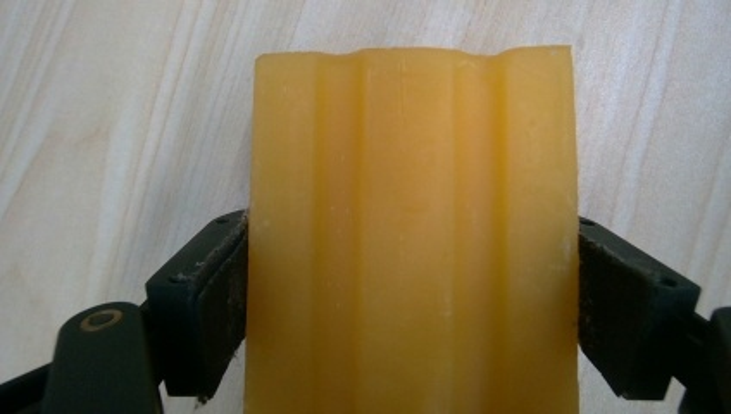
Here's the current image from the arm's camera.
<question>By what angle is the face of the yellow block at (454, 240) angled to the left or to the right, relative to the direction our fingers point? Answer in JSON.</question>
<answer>{"direction": "right", "degrees": 2}</answer>
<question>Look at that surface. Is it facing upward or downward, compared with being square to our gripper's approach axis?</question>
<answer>up</answer>
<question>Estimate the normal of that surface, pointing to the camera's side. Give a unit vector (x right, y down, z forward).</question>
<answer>[0.04, -0.01, -1.00]</answer>
